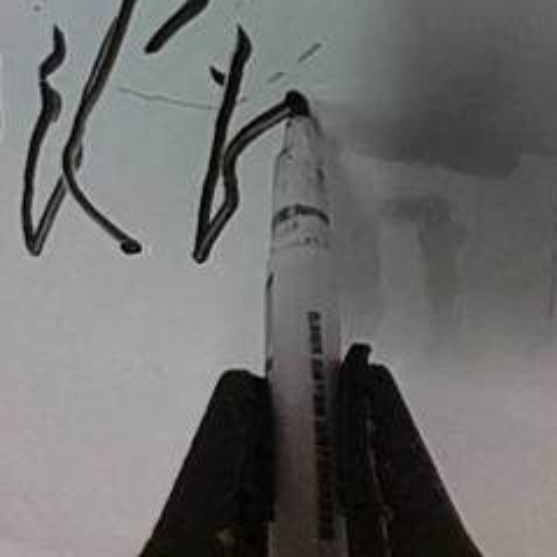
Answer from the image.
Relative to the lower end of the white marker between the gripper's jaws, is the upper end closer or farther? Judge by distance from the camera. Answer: Farther
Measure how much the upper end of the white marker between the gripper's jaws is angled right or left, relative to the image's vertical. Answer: 1 deg left
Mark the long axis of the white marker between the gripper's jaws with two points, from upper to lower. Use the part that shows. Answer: (300, 101) and (305, 556)
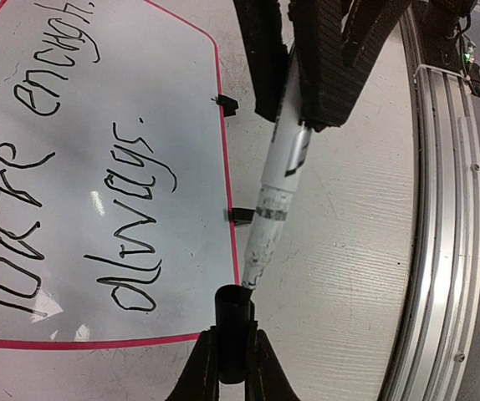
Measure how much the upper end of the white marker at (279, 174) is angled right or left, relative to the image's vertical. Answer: 12 deg right
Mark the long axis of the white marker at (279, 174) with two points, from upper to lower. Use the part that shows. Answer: (303, 57) and (252, 289)
